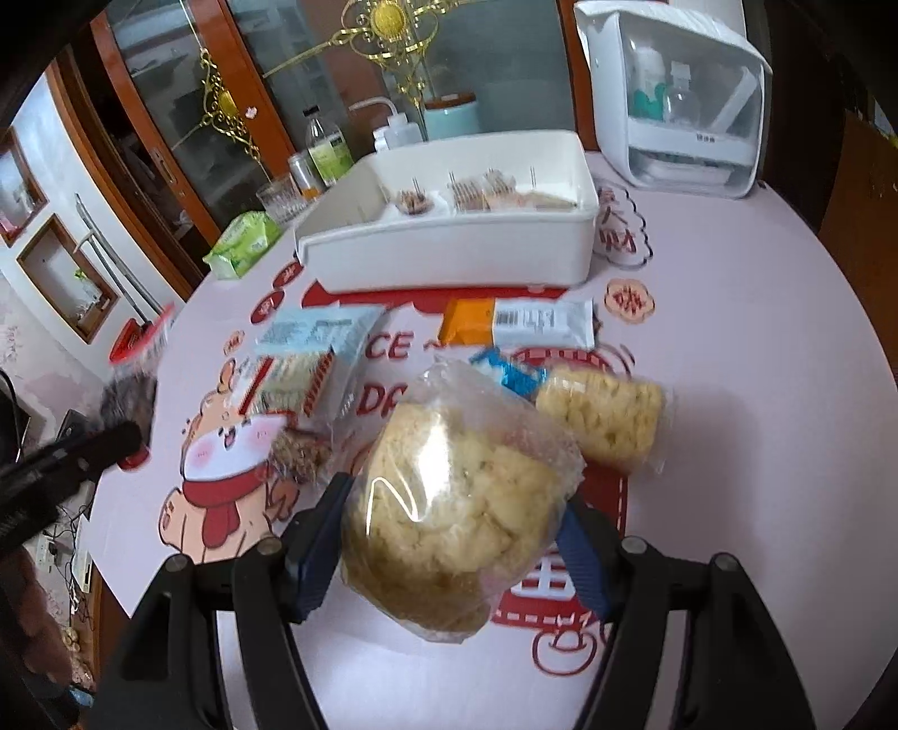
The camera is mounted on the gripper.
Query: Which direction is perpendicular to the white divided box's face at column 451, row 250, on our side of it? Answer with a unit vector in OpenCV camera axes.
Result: [-0.20, 0.85, -0.49]
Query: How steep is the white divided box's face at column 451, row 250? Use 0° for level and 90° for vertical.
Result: 86°
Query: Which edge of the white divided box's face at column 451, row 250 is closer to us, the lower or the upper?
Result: the upper edge
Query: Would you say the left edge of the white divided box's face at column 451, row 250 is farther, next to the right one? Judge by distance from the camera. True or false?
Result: true
